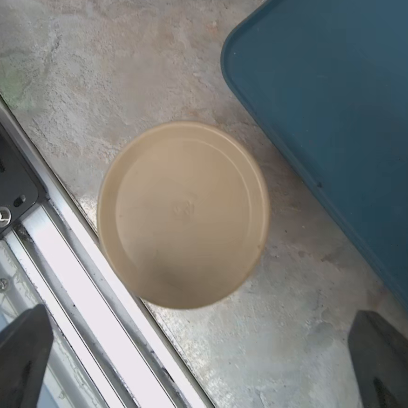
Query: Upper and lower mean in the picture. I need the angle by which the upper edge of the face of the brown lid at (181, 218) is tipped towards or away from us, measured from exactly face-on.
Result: Towards by 3°
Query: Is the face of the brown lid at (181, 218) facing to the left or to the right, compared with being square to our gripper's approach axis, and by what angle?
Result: Left by 5°
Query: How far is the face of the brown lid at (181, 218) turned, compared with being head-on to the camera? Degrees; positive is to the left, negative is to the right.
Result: 7
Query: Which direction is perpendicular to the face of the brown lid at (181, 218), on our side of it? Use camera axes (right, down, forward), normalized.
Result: x=-0.06, y=0.01, z=-1.00
